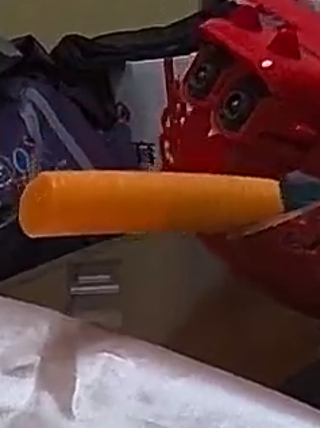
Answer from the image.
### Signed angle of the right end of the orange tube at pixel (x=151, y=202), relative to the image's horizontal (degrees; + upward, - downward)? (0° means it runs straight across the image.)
-1

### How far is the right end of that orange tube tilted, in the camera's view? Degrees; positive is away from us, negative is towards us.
29

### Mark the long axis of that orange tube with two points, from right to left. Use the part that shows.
(x=283, y=208) and (x=20, y=204)

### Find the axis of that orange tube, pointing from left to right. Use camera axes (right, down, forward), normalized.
x=0.87, y=0.02, z=0.49

